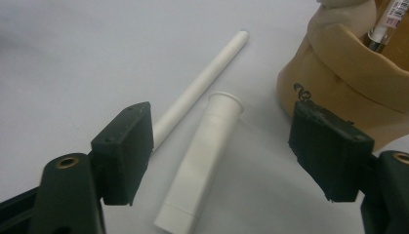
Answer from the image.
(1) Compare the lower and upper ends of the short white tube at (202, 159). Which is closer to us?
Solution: lower
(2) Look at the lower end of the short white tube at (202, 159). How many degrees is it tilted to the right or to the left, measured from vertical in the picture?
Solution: 23° left
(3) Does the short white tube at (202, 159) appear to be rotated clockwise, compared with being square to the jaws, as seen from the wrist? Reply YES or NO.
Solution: YES
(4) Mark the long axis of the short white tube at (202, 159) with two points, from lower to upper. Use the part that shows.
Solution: (171, 232) and (230, 94)
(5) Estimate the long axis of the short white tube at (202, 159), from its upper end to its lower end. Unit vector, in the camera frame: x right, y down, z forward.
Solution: (-0.39, 0.84, -0.37)
